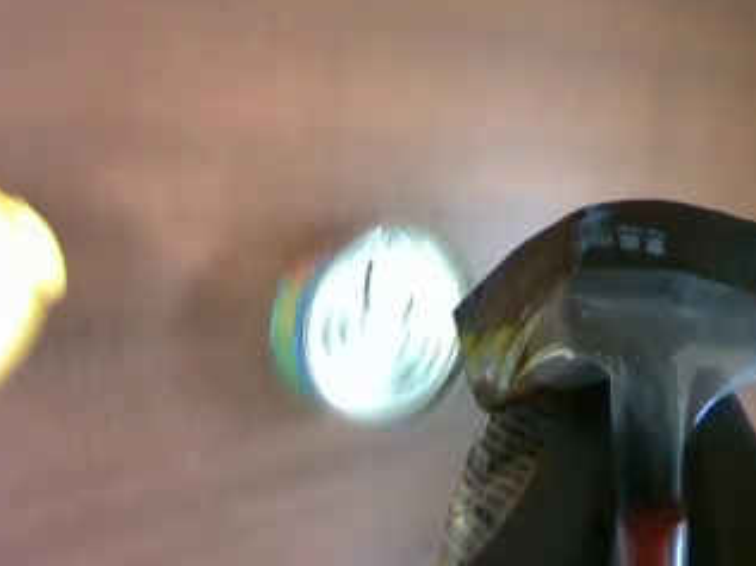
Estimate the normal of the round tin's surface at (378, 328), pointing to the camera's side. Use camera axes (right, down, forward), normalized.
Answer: (0.46, 0.11, -0.88)
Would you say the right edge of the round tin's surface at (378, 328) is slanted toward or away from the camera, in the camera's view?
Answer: Away.
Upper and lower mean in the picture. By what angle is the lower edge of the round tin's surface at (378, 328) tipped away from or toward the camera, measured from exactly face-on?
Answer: Away by 10 deg.
